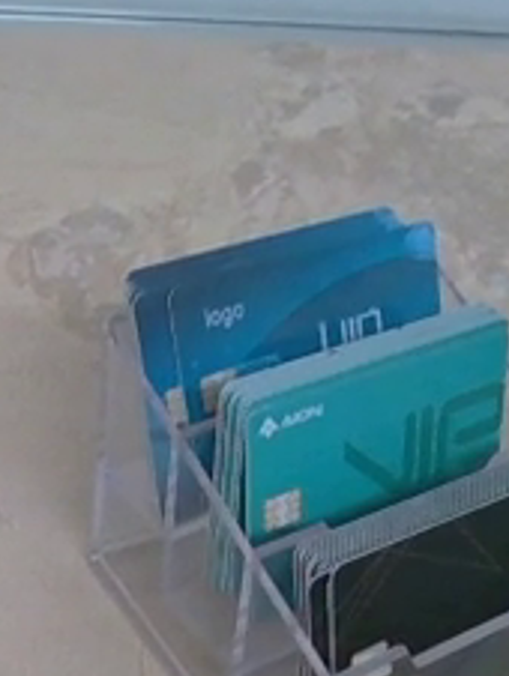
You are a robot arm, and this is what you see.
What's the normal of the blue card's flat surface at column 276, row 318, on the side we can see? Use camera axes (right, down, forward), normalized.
(0.62, -0.04, -0.78)
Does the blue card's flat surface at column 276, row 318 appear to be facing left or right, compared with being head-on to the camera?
Right.
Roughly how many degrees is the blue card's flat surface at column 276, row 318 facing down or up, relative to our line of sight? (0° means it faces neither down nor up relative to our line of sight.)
Up by 4 degrees.
